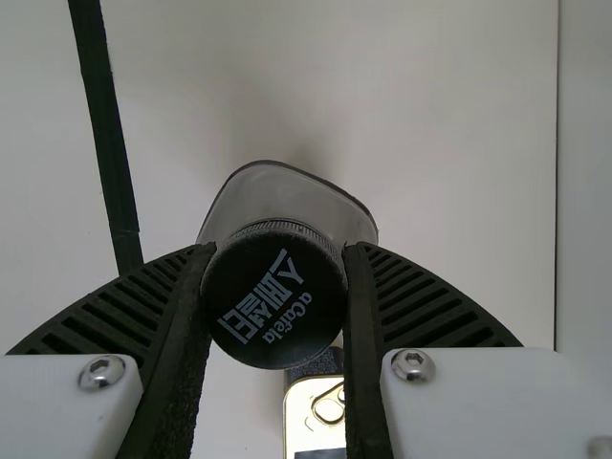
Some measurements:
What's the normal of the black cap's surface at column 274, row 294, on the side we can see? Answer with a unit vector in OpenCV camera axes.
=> [0.00, 0.20, -0.98]
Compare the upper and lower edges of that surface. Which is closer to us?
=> upper
